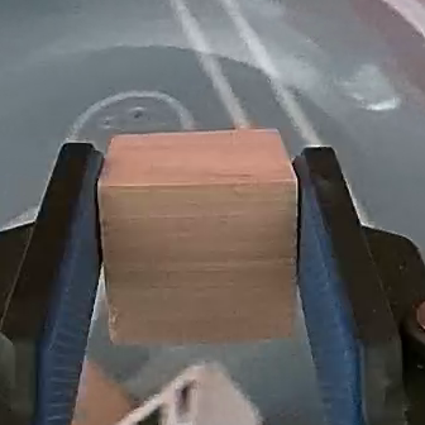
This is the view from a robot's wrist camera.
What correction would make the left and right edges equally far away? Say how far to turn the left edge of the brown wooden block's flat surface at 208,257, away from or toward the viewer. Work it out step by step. Normal (right, down, forward): [-0.03, 0.55, -0.84]
Result: turn it toward the viewer by 2°
